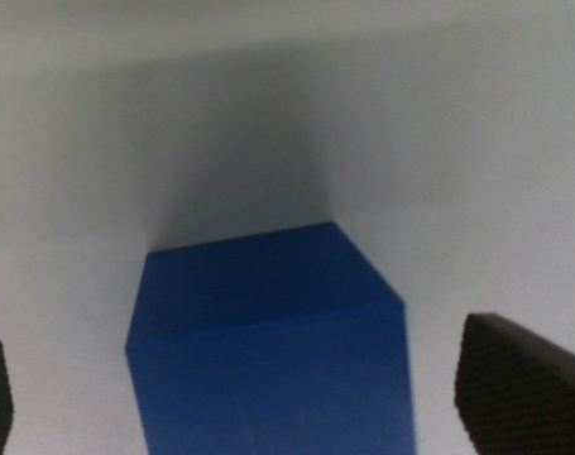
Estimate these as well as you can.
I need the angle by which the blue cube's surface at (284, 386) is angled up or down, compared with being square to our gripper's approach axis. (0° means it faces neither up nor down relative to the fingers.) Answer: Up by 7 degrees.
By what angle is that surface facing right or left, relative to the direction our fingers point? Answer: Right by 1 degree.
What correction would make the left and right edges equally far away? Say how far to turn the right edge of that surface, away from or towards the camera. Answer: Turn it towards the camera by 9 degrees.
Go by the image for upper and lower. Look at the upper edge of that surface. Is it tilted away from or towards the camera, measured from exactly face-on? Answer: Towards the camera.
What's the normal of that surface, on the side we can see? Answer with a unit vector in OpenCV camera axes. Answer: [0.16, 0.25, -0.96]
